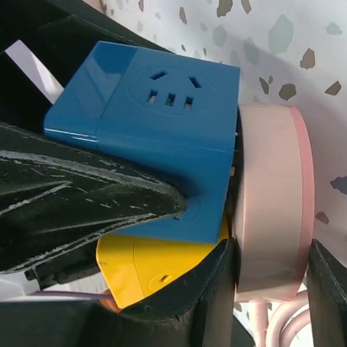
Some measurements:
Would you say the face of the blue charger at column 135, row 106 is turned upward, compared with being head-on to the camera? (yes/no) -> Yes
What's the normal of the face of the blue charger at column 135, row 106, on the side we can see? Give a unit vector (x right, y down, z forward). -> (-0.02, -0.68, -0.74)
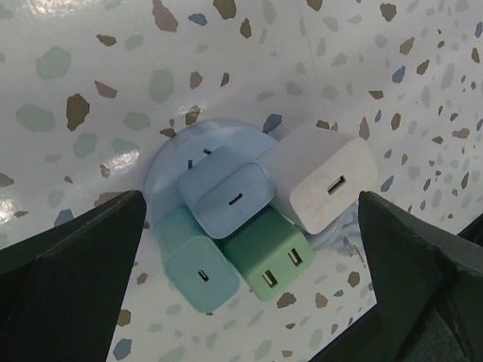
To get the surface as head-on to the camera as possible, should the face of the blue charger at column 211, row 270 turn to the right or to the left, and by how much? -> Turn it 17° left
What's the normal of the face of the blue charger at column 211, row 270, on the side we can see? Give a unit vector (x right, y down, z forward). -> (0.32, 0.27, -0.91)
